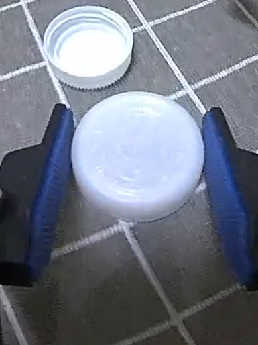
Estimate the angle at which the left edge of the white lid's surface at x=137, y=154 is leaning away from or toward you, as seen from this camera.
Away from me by 1°.
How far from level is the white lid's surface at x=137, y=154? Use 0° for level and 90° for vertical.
7°.
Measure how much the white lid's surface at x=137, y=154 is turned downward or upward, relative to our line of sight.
Upward by 17°.
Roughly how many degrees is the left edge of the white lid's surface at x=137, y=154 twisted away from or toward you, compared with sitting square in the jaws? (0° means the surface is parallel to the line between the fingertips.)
Away from me by 2°.
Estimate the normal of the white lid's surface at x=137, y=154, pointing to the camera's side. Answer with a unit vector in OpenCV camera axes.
(-0.04, -0.26, -0.97)
